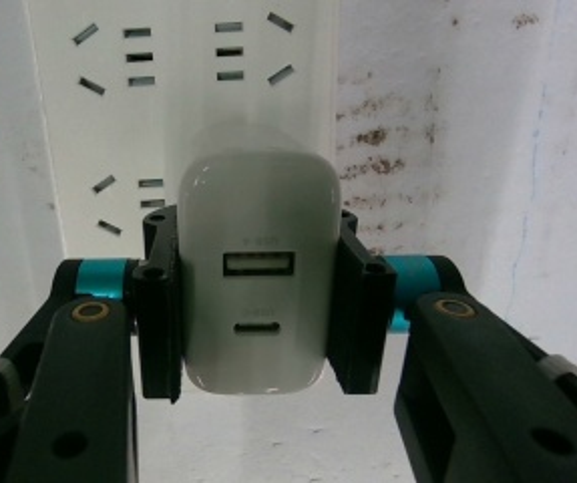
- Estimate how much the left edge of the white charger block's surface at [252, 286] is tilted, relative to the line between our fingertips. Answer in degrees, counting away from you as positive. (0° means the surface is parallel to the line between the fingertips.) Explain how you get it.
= Normal (right, down, forward): x=0.22, y=0.29, z=-0.93
Line between the fingertips: x=0.98, y=0.01, z=0.20
Result: -2
